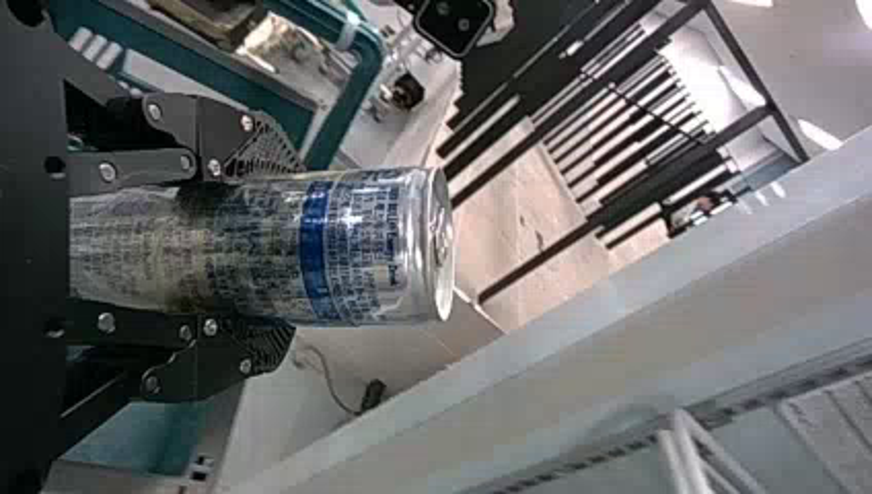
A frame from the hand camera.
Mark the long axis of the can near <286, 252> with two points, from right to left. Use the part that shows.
<453, 250> and <70, 254>

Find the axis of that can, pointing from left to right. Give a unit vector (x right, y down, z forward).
x=0.99, y=-0.01, z=-0.15

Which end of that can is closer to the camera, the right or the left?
the right end

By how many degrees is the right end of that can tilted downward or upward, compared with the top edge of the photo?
1° upward

